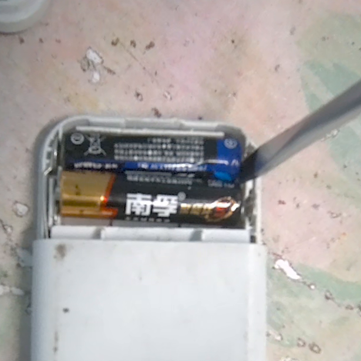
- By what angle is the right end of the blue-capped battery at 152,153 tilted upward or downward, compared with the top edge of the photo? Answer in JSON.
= {"direction": "down", "degrees": 1}
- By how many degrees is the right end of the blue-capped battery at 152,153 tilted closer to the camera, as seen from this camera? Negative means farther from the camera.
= -4
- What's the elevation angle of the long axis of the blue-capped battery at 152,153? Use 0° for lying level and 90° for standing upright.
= 8 degrees
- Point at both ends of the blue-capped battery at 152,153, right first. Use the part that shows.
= 243,155 and 61,151
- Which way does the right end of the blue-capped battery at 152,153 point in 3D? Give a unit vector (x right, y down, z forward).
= [0.99, 0.02, 0.14]
